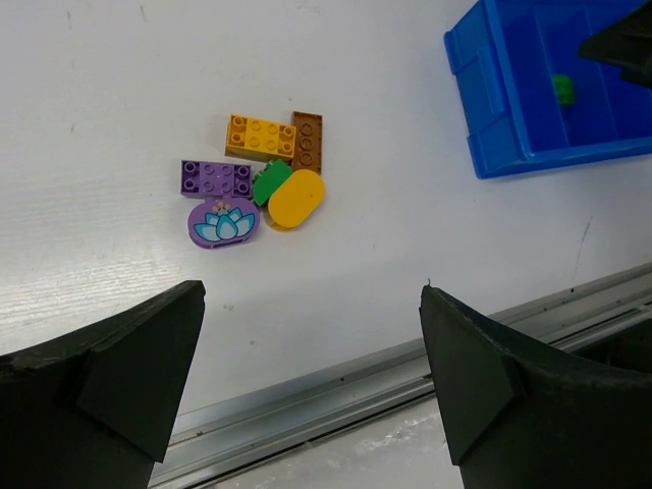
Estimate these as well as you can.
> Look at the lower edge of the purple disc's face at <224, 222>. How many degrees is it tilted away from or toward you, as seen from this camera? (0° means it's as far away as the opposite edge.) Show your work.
Normal (right, down, forward): (0.31, -0.12, -0.94)
Result: toward by 10°
